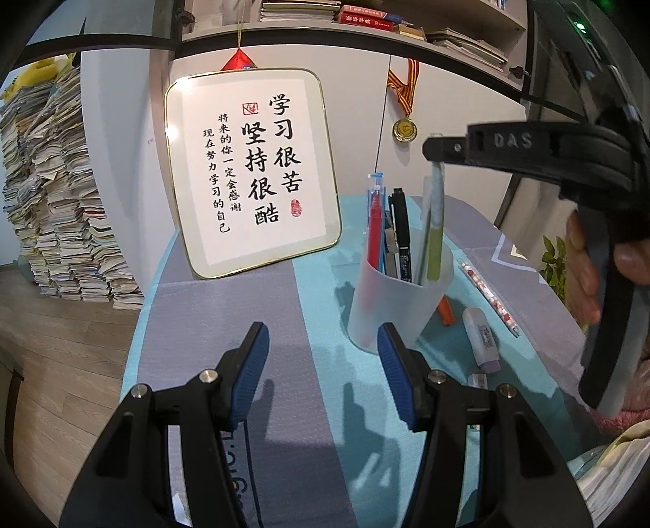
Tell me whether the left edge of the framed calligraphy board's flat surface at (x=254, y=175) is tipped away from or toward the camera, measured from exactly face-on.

Toward

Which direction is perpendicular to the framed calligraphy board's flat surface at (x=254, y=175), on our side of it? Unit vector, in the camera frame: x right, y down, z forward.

x=0.44, y=0.22, z=-0.87

